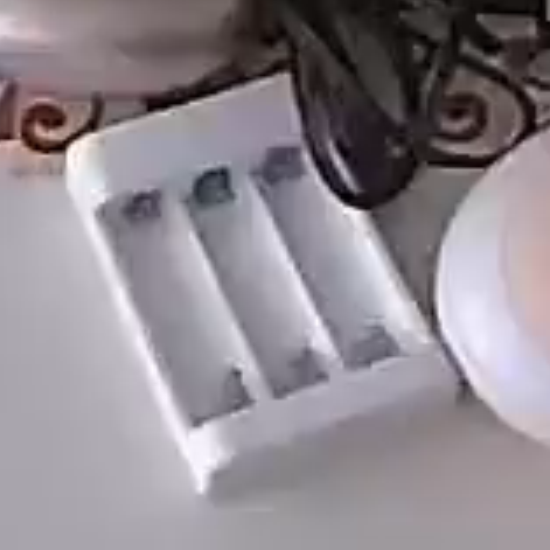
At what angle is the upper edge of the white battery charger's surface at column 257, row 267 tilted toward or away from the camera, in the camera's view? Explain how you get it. Normal (right, down, forward): [0.07, -0.44, -0.89]
Result: 26° away
